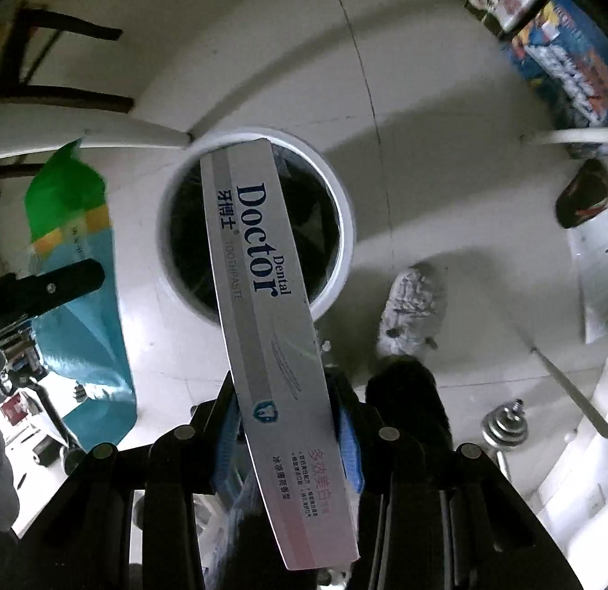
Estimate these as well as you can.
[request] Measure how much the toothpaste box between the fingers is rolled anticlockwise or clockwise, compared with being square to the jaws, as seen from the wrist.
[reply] anticlockwise by 12 degrees
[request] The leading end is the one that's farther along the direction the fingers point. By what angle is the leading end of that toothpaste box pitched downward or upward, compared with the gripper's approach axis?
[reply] upward by 68 degrees
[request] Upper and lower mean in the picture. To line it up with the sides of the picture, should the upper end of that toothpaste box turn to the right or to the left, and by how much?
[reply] turn it to the right by 11 degrees
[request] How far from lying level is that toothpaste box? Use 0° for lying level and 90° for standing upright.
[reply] 24 degrees
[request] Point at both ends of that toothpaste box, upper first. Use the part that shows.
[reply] [239, 142] and [322, 571]
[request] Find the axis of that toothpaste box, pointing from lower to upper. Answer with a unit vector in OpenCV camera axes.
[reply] [-0.20, -0.97, 0.16]
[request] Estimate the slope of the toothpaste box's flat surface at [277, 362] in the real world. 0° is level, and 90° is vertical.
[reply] 33 degrees
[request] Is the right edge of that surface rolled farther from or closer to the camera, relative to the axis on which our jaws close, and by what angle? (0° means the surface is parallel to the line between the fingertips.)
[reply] 0 degrees
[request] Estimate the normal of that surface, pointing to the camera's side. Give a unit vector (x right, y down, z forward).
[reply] [0.07, -0.17, -0.98]
